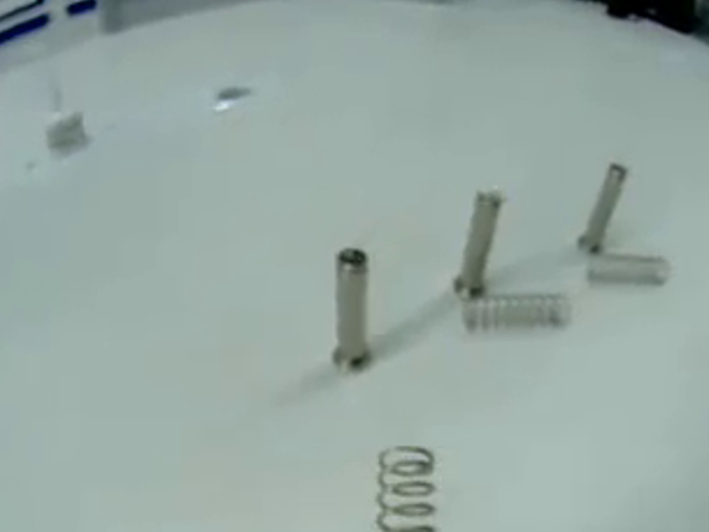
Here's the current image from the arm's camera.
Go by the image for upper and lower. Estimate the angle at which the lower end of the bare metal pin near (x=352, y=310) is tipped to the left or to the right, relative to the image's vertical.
0°
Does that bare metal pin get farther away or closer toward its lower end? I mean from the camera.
farther away
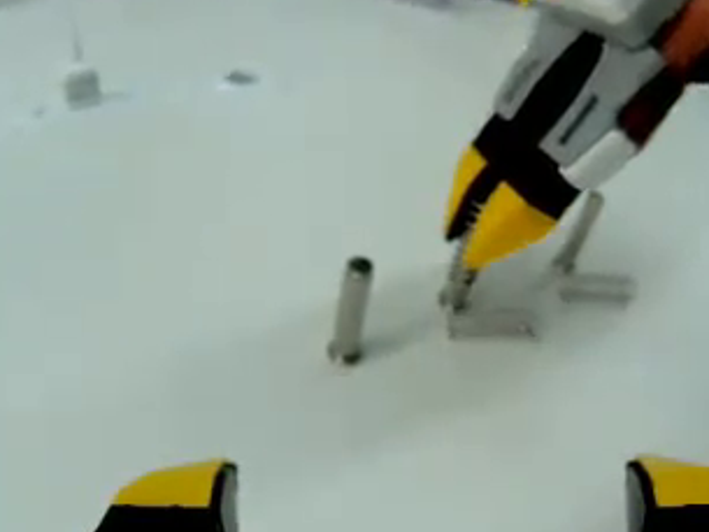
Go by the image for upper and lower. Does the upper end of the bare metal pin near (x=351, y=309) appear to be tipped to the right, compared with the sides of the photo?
yep
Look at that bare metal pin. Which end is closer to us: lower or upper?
upper
